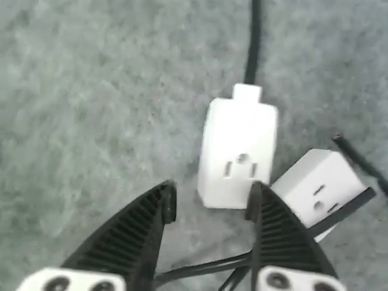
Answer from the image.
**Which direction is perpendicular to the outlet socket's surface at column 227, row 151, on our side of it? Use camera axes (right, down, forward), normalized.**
x=0.11, y=0.15, z=-0.98

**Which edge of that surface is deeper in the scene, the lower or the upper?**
the lower edge

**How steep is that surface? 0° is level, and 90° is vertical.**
1°

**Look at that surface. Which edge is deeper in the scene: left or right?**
the right edge

